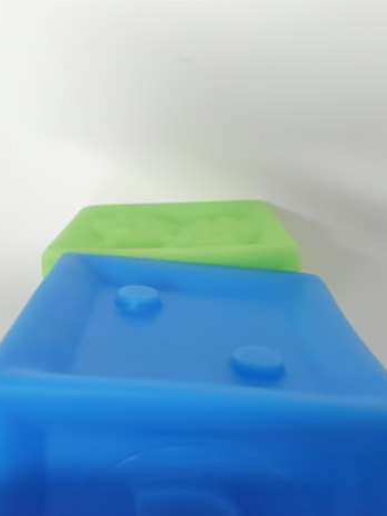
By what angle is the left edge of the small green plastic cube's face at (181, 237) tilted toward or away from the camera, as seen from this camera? Away by 5 degrees
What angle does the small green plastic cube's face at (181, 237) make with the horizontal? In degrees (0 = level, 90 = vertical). 88 degrees
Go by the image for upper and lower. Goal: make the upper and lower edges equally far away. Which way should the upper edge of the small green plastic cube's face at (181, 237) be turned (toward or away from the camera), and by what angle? Turn it toward the camera by 75 degrees
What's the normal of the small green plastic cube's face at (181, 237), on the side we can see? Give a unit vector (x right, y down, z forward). x=-0.02, y=-0.95, z=-0.30
